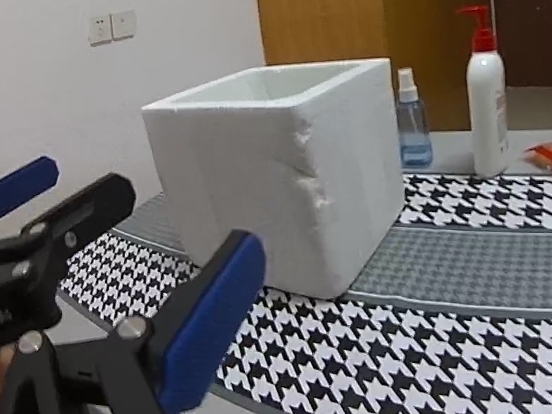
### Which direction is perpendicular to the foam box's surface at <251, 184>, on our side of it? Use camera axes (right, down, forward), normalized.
x=-0.55, y=0.47, z=-0.69

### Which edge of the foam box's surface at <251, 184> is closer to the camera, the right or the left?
Right

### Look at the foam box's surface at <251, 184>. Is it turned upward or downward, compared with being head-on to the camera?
Down

